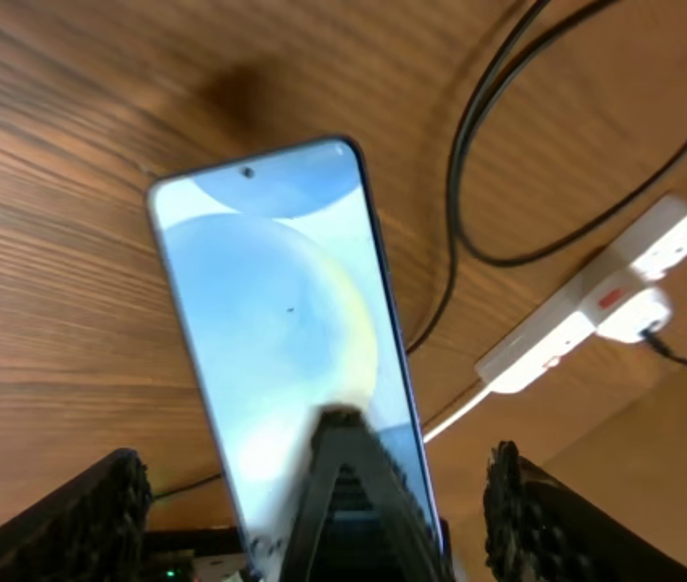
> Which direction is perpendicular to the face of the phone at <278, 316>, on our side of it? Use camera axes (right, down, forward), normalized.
[-0.13, 0.23, -0.97]
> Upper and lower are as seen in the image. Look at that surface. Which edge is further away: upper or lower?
lower
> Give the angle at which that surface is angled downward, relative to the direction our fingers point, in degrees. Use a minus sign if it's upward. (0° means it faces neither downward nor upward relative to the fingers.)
-13
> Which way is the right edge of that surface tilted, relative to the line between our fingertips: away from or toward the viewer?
toward
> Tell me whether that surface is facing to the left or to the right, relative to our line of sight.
left
